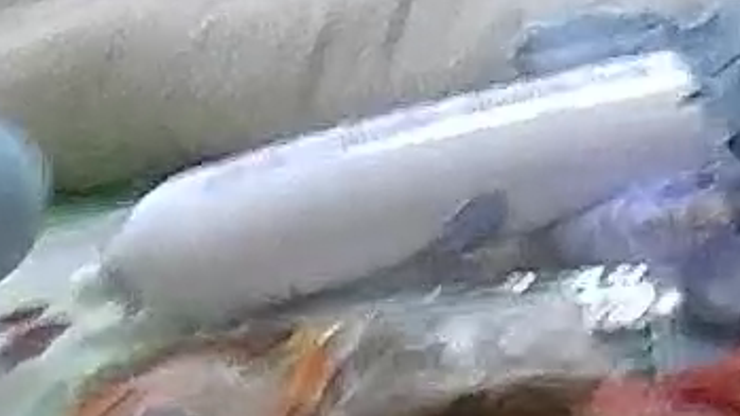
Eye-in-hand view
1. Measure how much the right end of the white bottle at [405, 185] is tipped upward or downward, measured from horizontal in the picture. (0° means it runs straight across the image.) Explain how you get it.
Ends: right [708, 108]; left [109, 284]
Result: 16 degrees up
